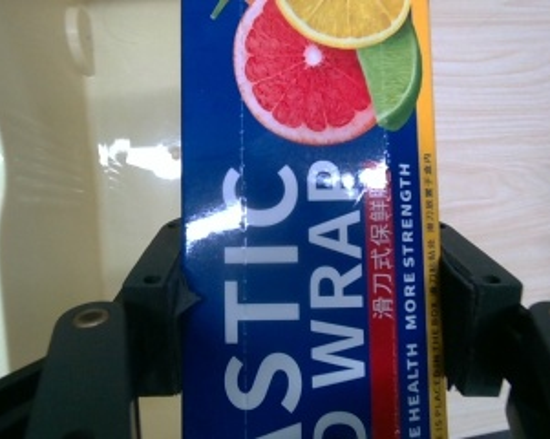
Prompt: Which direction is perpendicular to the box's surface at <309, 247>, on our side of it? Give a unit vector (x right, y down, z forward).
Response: x=0.03, y=-0.09, z=-1.00

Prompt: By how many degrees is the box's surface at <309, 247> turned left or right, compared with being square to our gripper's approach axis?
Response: 0°

